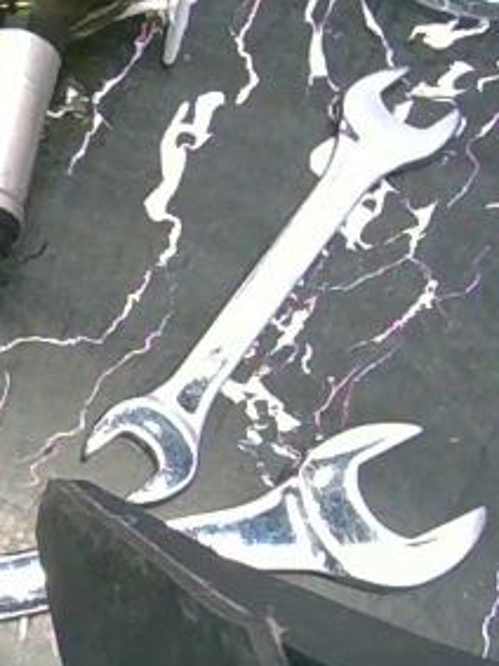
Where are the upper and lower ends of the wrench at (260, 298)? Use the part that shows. (424, 80) and (115, 489)
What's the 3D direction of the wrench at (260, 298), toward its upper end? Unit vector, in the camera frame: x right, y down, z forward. [0.52, -0.76, 0.40]
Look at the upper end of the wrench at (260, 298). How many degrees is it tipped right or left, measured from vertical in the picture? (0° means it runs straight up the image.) 37° right
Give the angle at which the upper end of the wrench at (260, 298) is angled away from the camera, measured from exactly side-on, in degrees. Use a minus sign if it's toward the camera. 27
